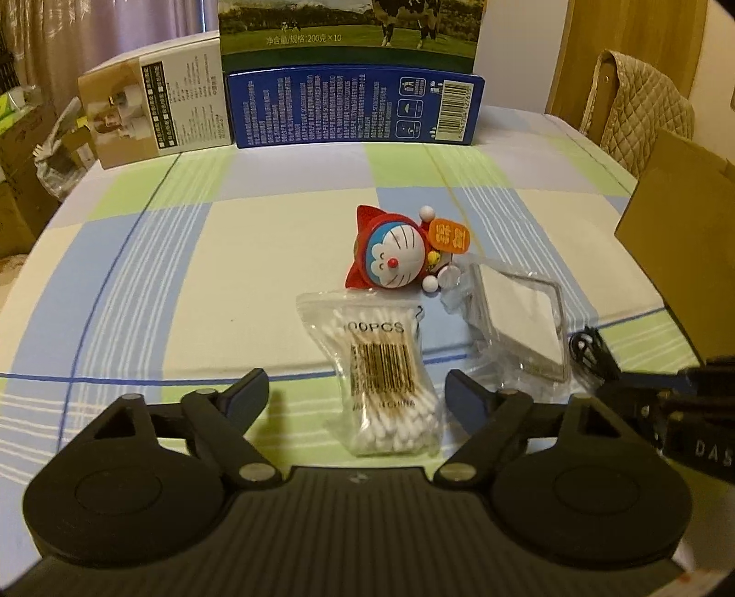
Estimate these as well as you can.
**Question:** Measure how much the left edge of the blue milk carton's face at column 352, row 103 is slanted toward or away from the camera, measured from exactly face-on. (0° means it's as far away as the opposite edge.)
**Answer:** toward by 6°

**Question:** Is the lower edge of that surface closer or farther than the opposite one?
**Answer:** farther

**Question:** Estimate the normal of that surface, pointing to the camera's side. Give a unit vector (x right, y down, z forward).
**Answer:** x=0.14, y=0.75, z=-0.65

